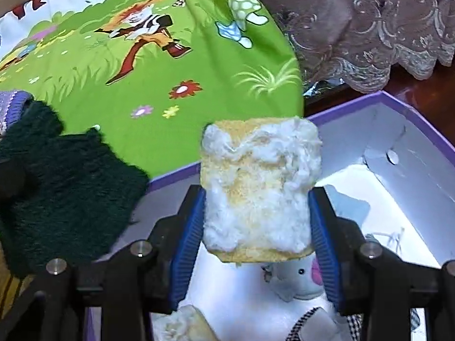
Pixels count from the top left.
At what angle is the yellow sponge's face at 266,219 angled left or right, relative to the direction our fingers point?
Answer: 5° left
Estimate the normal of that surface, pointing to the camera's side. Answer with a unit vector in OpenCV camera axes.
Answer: x=-0.16, y=-0.18, z=-0.97
